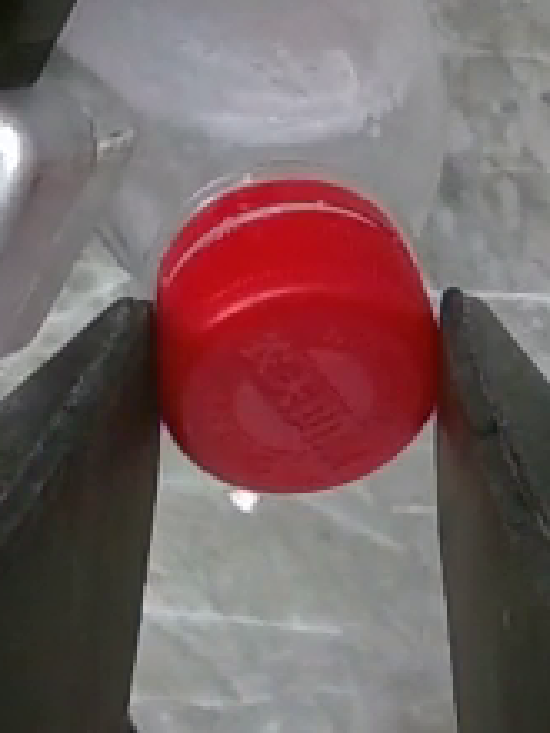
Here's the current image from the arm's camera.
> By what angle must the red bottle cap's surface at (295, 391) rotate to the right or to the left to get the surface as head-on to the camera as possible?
turn it 7° to the left
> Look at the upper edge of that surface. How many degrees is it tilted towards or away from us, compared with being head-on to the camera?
41° towards us
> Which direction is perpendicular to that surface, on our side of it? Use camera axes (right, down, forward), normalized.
(0.08, 0.64, -0.76)
